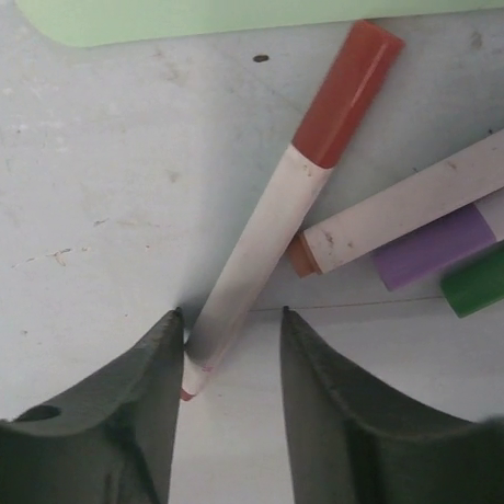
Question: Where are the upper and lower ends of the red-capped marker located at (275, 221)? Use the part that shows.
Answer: (382, 28) and (178, 396)

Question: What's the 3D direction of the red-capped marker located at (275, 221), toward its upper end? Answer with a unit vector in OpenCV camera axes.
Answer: x=0.42, y=-0.77, z=-0.47

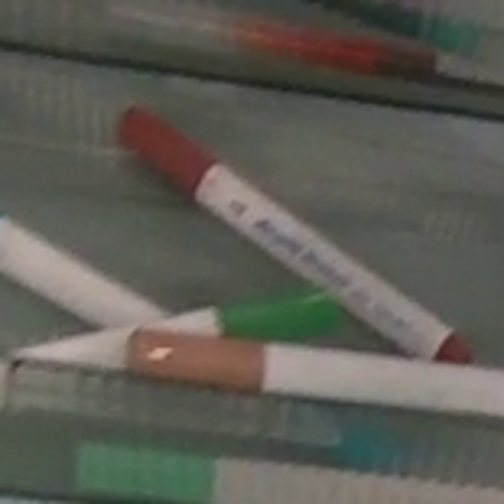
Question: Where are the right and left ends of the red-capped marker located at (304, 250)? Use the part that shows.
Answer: (465, 368) and (122, 117)

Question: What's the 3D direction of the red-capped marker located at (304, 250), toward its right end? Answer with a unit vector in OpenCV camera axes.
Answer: x=0.70, y=0.53, z=-0.48

